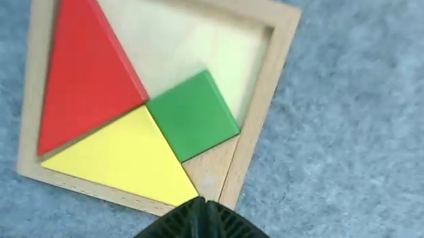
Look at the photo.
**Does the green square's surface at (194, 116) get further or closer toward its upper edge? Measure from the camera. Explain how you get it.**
Normal (right, down, forward): [-0.08, 0.18, -0.98]
Result: Closer

